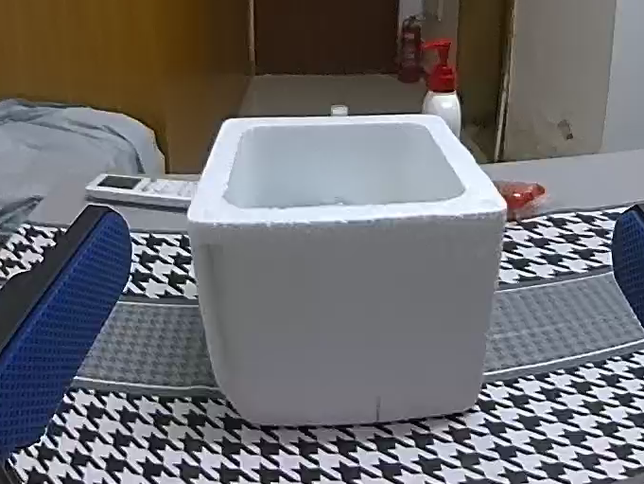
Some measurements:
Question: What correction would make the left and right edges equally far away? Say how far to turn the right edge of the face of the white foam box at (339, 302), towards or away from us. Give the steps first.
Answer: Normal (right, down, forward): x=0.04, y=0.50, z=-0.86
Result: turn it 5 deg towards us

